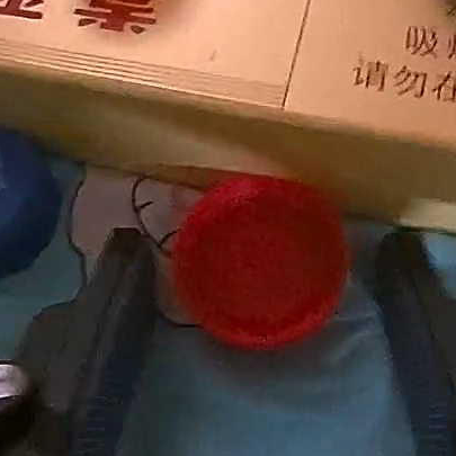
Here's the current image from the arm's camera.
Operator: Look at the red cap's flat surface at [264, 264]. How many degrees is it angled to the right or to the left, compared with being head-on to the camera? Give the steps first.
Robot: Normal (right, down, forward): x=-0.14, y=-0.30, z=-0.94
Result: 6° to the left
